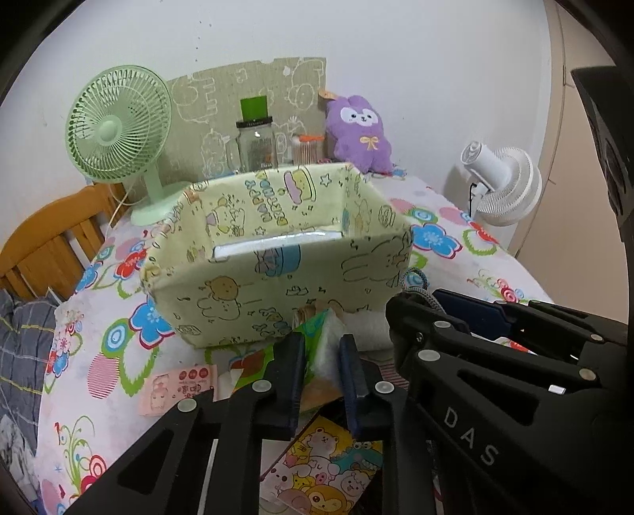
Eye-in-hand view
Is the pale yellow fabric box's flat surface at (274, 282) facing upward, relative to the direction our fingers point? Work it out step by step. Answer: Normal (right, down, forward): (0.22, 0.63, -0.75)
Fingers: (0.00, -0.19, 0.98)
Result: no
